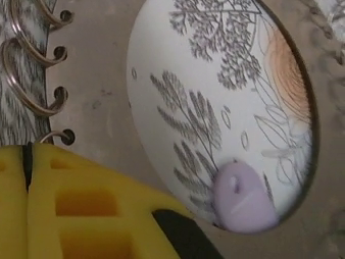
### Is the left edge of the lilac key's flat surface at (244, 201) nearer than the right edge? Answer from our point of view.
Yep

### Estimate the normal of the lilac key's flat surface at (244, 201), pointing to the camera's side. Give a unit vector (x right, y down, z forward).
(0.66, -0.10, -0.74)

